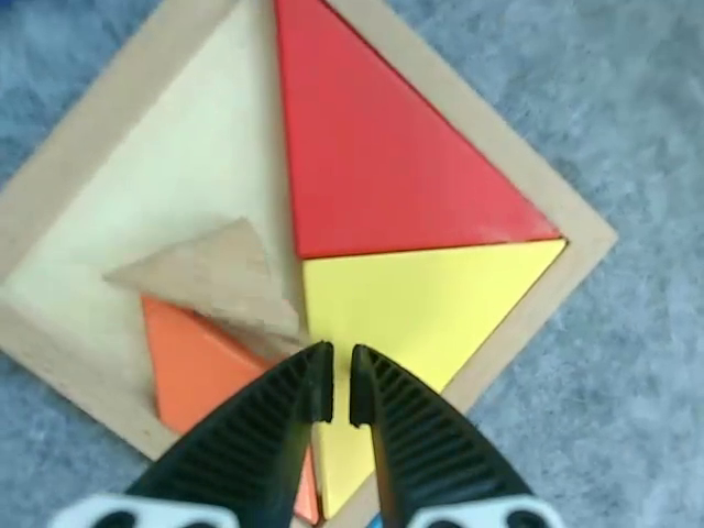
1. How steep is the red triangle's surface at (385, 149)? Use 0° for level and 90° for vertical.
1°
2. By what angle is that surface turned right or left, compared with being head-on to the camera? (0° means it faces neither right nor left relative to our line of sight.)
Right by 10°
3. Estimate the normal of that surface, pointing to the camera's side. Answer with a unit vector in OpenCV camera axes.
x=0.10, y=0.09, z=-0.99
